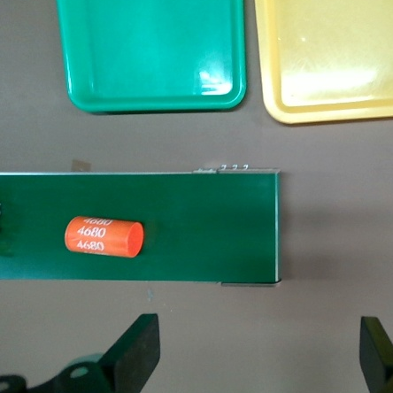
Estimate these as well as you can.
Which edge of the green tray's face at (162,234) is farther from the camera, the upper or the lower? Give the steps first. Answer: Normal (right, down, forward): x=-0.28, y=0.14, z=-0.95
Result: lower
